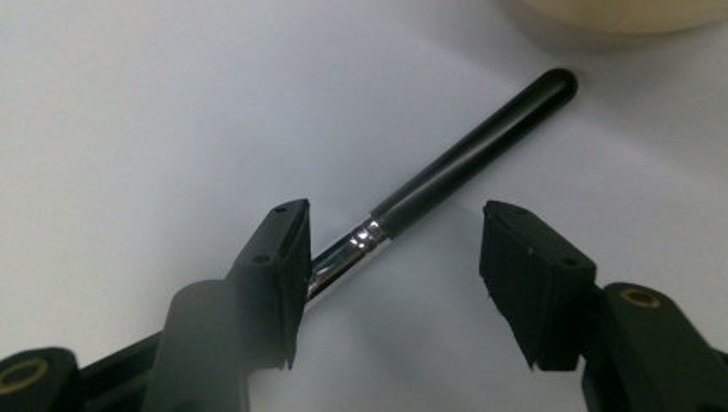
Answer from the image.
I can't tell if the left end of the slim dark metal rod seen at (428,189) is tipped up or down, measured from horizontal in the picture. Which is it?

Down

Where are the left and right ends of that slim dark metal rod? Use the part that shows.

(299,287) and (574,76)

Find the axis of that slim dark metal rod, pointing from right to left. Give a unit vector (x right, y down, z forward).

x=-0.78, y=0.61, z=0.12

